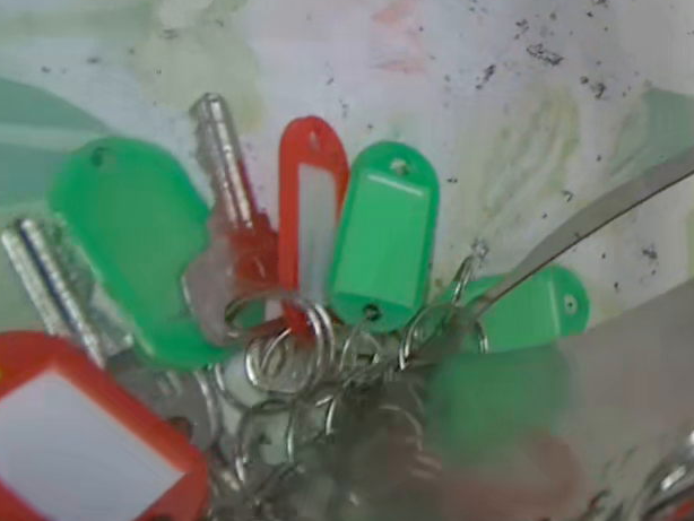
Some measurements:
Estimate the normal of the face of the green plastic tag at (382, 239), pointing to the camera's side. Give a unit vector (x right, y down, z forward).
x=0.32, y=-0.31, z=-0.90
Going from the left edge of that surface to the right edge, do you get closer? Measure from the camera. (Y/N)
N
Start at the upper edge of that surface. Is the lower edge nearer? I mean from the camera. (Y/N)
Y
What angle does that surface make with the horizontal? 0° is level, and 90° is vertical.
6 deg.
